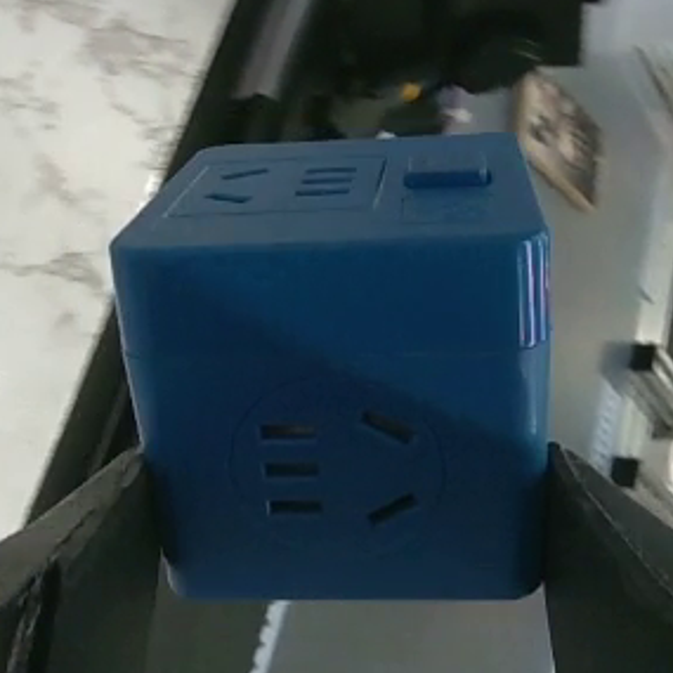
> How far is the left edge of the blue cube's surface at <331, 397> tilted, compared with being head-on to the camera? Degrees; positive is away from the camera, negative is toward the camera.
4
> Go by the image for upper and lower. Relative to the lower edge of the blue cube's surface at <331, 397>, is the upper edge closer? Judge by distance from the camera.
yes
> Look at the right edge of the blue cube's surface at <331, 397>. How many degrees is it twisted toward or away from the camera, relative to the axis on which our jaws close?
toward by 2°
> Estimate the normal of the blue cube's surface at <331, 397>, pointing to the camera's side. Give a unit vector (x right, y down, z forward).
(-0.06, 0.37, -0.93)
